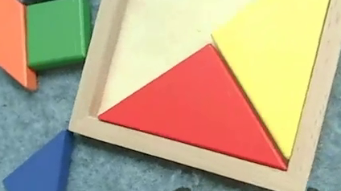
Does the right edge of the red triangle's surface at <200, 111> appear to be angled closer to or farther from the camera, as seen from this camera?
closer to the camera
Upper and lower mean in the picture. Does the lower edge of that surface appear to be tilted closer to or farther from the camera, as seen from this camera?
closer to the camera
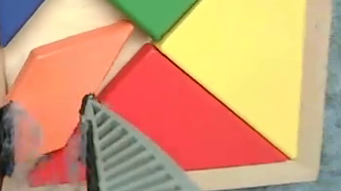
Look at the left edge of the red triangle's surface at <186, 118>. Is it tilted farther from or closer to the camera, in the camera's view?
closer to the camera
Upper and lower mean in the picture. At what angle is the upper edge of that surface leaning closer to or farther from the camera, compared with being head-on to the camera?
closer to the camera by 25°
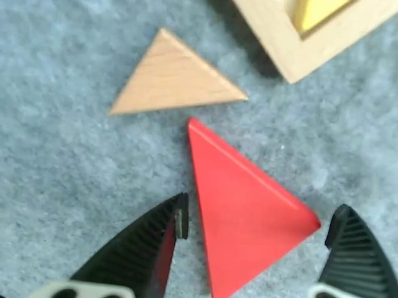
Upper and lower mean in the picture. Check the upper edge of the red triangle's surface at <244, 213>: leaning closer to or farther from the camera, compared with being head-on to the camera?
closer to the camera
